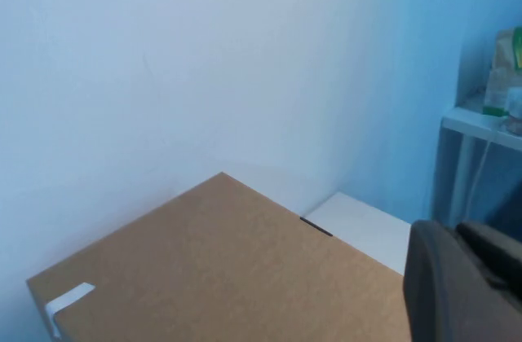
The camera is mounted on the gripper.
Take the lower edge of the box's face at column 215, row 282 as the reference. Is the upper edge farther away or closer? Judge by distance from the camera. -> Farther away.
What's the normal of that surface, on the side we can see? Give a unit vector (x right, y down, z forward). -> [-0.06, -0.82, -0.57]
